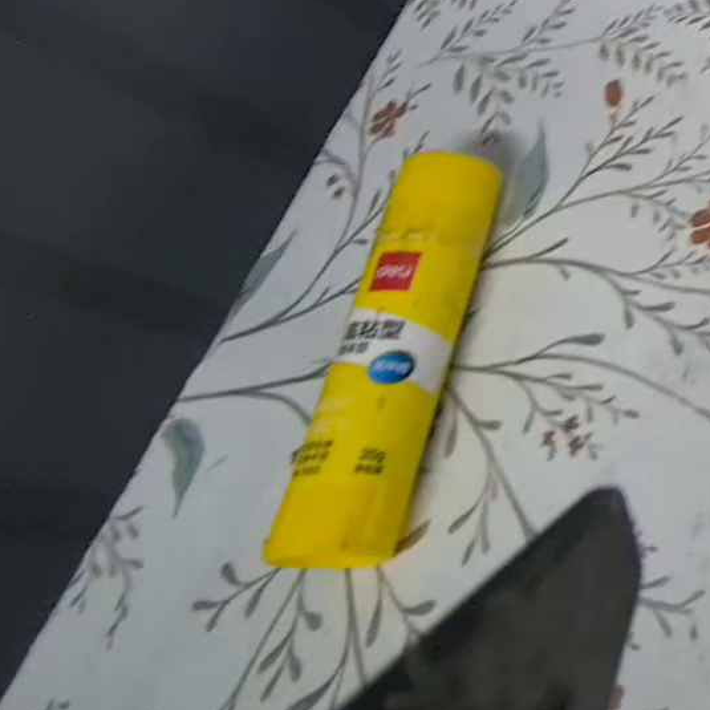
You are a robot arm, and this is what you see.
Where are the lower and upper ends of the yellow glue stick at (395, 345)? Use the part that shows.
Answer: (327, 567) and (454, 154)
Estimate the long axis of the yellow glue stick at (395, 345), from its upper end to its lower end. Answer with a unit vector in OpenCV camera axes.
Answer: [-0.19, 0.95, -0.23]
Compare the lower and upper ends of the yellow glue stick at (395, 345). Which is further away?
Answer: the upper end
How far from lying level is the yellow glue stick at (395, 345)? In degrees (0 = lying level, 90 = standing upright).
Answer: 1 degree
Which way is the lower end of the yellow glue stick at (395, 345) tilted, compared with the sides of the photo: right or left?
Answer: left
